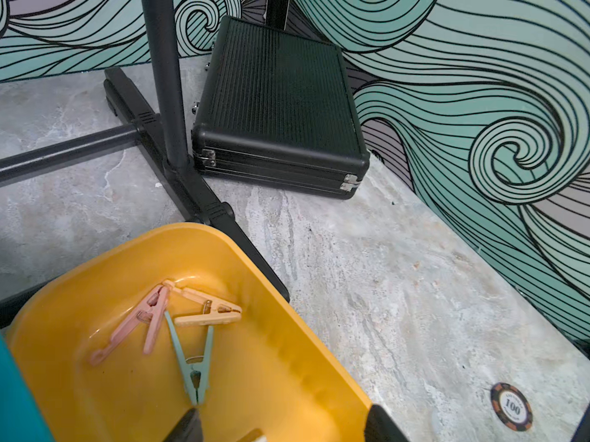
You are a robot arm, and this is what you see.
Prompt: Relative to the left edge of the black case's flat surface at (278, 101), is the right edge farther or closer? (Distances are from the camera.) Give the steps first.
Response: Normal (right, down, forward): [0.23, -0.62, -0.75]
Result: Farther

